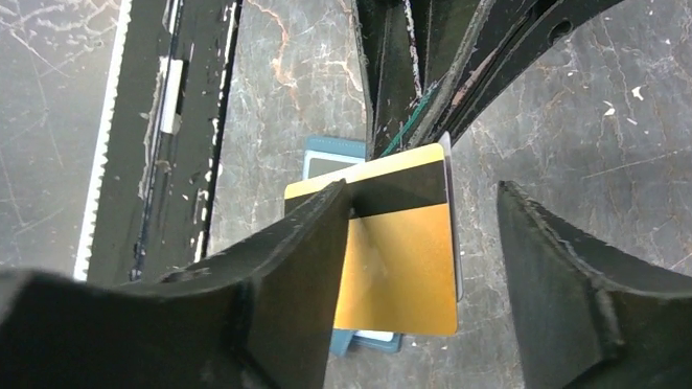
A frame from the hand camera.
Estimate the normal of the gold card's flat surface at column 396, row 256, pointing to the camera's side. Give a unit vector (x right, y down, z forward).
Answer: [-0.69, -0.09, -0.72]
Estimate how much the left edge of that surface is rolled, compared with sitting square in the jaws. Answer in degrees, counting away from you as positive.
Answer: 34
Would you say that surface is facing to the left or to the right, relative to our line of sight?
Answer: left
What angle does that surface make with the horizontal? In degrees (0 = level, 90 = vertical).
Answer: 24°
